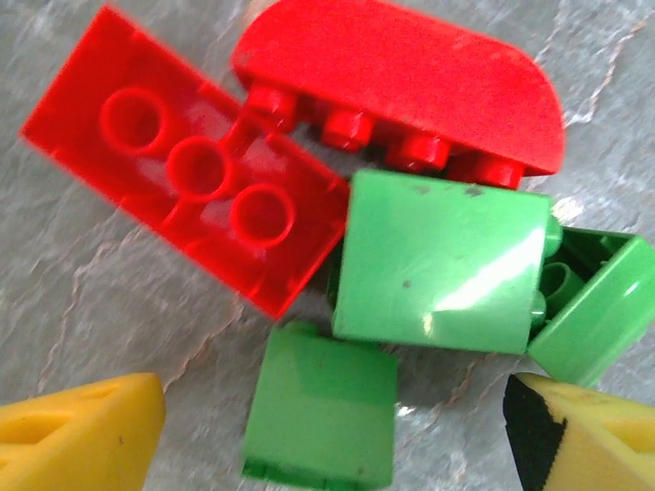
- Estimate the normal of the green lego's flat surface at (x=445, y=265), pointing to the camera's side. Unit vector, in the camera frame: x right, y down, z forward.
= x=0.00, y=0.07, z=-1.00
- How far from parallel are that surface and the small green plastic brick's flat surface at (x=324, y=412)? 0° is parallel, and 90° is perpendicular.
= 37 deg.
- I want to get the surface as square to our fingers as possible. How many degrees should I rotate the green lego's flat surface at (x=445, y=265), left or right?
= Turn it 1 deg left.
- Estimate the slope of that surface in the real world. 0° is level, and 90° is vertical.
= 4 deg.
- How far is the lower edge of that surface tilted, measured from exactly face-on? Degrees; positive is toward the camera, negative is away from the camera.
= -7
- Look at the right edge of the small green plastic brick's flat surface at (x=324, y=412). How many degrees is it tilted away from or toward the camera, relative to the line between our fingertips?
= 11 deg away.
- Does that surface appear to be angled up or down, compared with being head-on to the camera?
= Up.
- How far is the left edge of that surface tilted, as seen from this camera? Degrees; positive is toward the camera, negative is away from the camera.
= 10
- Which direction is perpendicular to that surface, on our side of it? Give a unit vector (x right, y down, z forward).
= x=0.17, y=-0.52, z=-0.84
